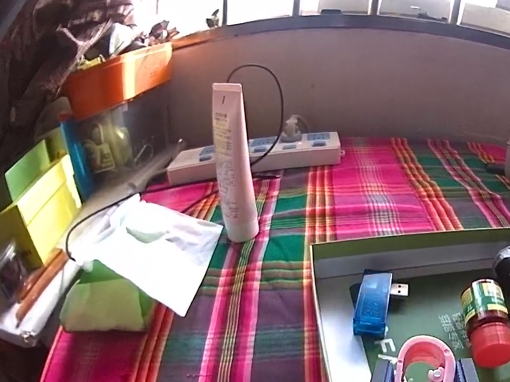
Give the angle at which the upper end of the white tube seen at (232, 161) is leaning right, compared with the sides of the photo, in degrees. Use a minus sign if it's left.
-6
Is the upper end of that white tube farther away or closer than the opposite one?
closer
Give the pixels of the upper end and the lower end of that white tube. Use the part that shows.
(227, 81) and (244, 241)
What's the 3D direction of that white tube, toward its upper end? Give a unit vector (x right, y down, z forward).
x=-0.13, y=-0.91, z=-0.40
